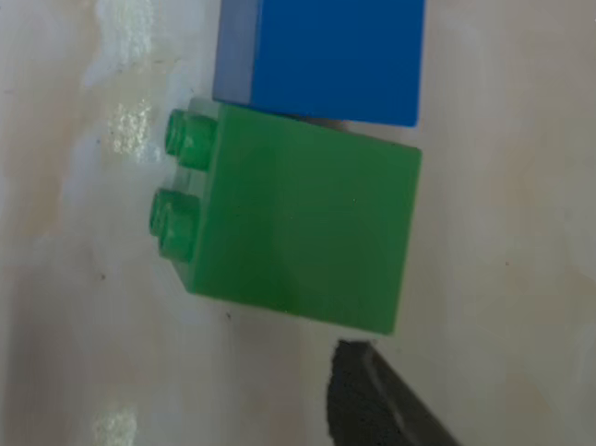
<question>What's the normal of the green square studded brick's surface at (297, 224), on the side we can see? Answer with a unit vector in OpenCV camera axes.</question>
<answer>[0.31, 0.25, -0.92]</answer>
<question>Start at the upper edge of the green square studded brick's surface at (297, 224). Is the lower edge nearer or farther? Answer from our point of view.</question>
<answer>farther</answer>
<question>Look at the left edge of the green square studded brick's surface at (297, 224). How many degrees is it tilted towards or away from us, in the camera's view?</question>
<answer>19° towards</answer>
